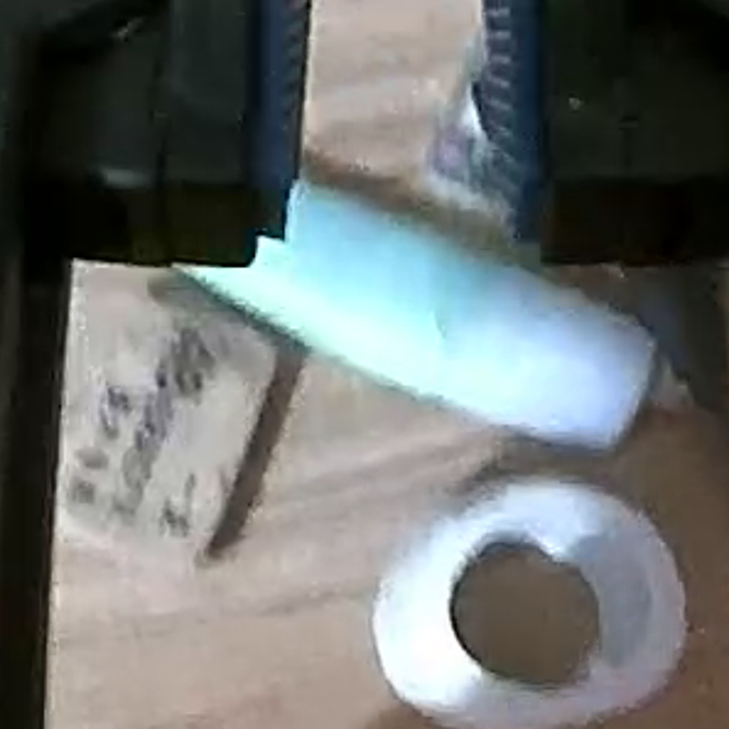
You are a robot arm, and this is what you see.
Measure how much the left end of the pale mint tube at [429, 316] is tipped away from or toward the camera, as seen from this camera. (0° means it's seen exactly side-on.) 0°.
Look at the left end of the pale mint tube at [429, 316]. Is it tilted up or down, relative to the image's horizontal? Up.
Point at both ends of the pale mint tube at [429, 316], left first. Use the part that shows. [220, 216] and [644, 403]
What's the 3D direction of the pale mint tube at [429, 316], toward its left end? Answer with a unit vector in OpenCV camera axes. x=-0.89, y=-0.45, z=0.02
